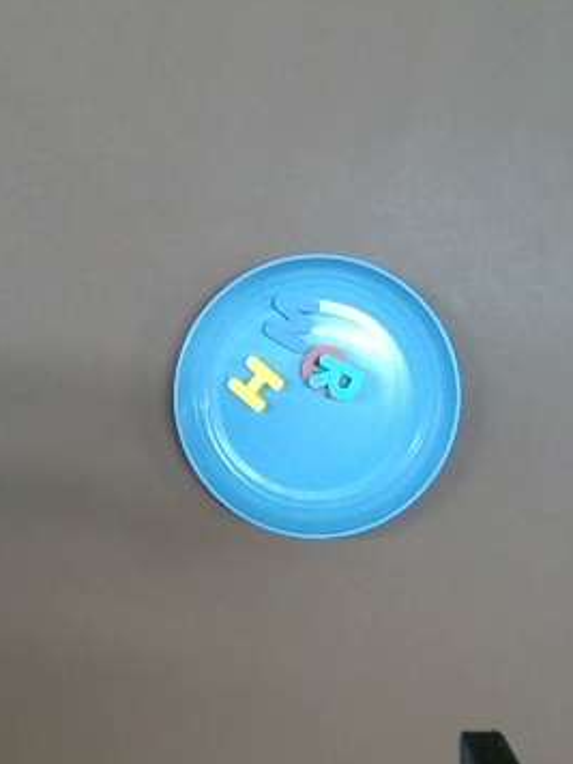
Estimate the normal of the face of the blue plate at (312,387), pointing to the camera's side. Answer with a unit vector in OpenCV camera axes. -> x=-0.04, y=0.08, z=-1.00
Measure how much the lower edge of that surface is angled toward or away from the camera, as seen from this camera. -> Away by 5°
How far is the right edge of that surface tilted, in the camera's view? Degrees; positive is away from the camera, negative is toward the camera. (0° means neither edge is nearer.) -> 0
